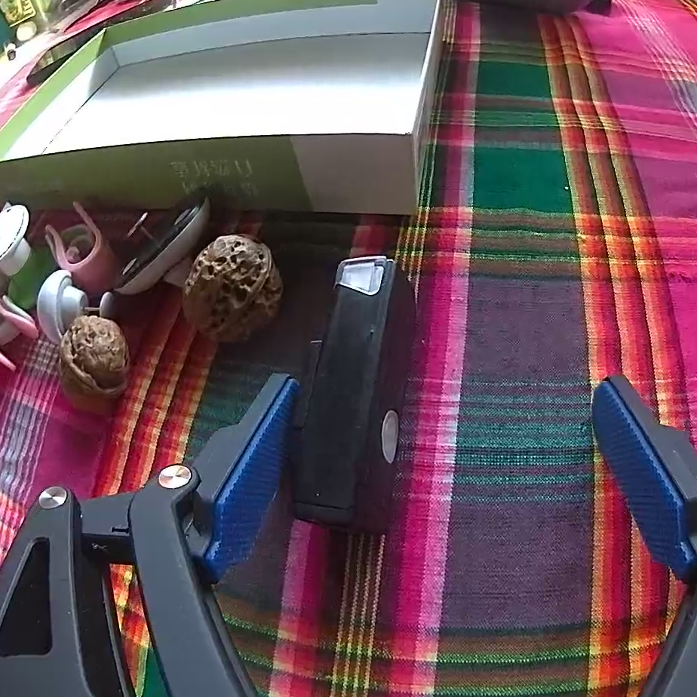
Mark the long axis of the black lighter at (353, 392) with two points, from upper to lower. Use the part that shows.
(378, 256) and (332, 527)

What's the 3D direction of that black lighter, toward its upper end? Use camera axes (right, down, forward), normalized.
(0.18, -0.90, 0.40)

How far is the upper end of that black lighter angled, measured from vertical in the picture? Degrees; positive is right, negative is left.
10

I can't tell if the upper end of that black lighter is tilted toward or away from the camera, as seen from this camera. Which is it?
Away from the camera.

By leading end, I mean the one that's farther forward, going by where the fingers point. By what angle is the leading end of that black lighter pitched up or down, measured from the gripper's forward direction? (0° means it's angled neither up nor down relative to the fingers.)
Up by 39 degrees.

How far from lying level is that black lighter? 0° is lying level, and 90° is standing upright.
1 degree.

